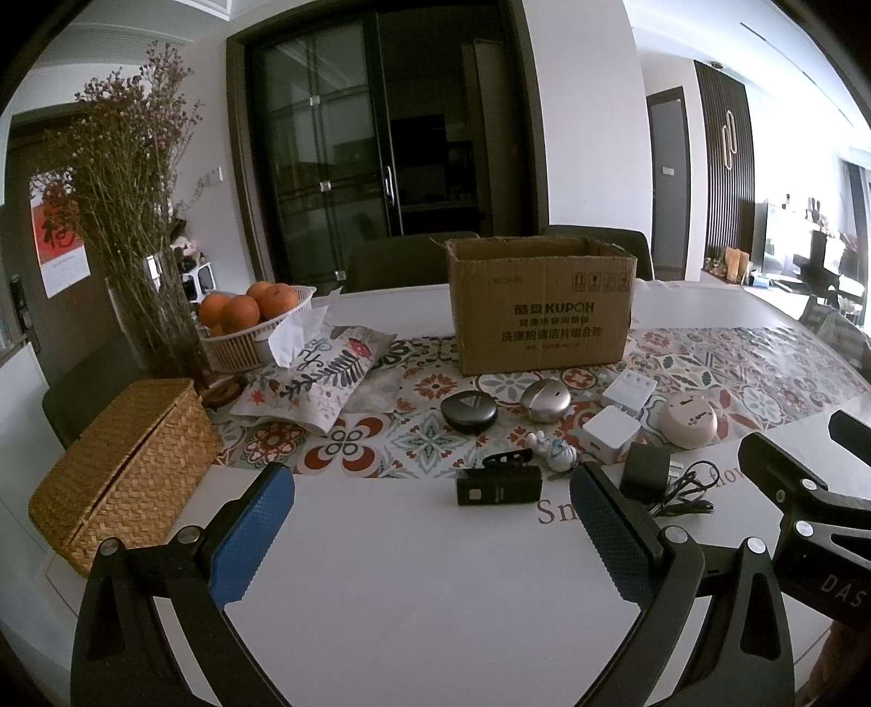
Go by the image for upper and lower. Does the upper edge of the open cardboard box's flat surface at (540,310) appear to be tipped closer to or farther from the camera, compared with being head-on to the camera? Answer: Closer.
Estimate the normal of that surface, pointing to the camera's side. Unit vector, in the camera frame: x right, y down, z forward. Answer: (-0.03, 0.50, -0.86)
